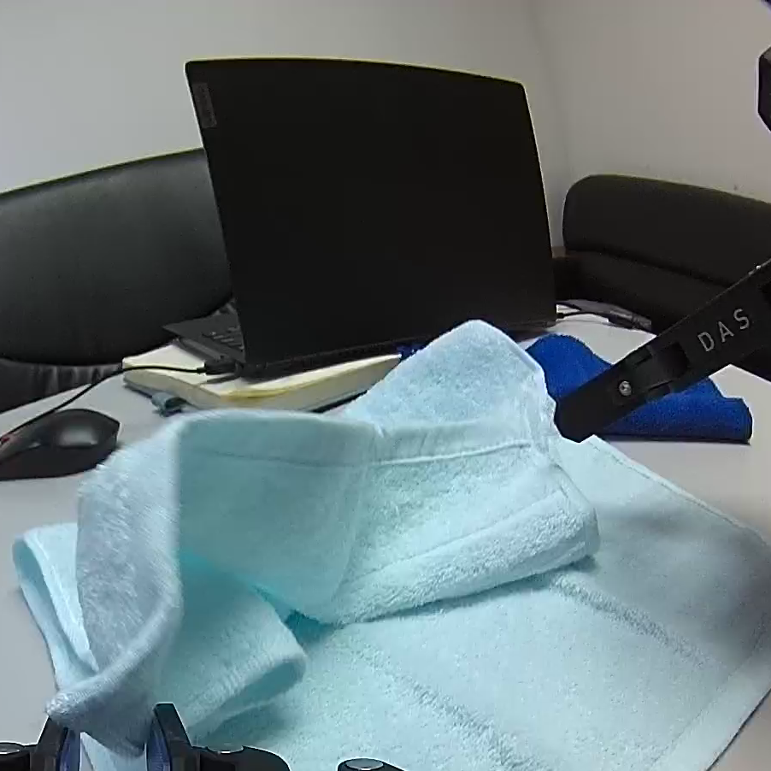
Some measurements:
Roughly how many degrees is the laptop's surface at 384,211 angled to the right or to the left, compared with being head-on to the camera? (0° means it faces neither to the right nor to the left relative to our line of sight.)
right by 35°

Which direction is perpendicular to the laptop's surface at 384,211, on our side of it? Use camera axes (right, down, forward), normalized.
(0.57, 0.19, -0.80)

